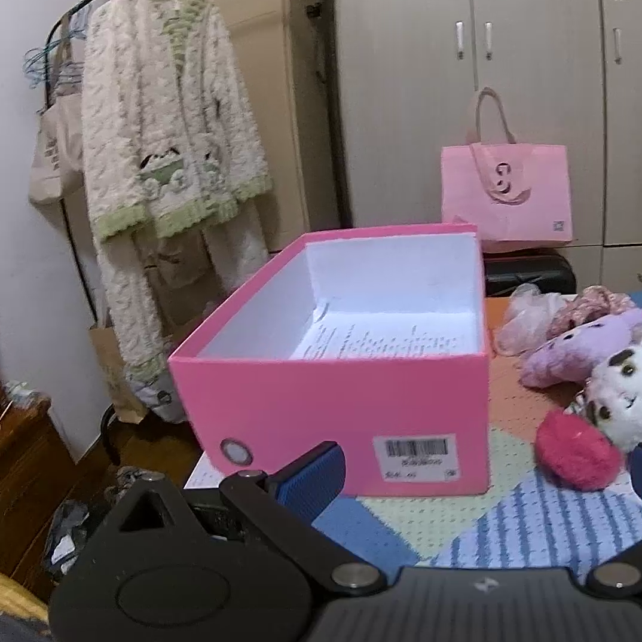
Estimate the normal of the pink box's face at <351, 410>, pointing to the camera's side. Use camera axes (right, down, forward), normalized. (-0.29, 0.45, -0.84)
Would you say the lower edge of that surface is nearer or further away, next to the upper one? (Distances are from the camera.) Further away
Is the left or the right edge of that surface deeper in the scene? Left
